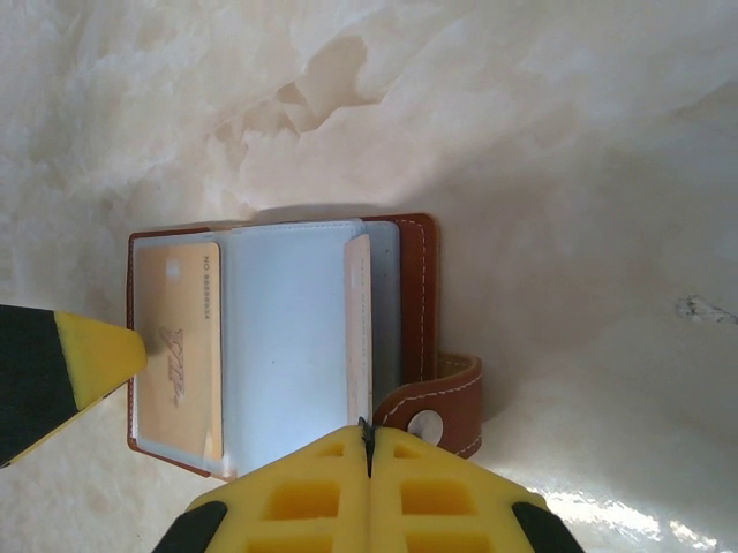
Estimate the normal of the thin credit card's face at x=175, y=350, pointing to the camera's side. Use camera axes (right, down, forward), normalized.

[-0.58, -0.02, -0.82]

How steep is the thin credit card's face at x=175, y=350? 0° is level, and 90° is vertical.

3°

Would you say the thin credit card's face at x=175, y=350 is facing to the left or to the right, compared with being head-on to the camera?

left

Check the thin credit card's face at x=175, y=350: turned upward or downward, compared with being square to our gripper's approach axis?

up

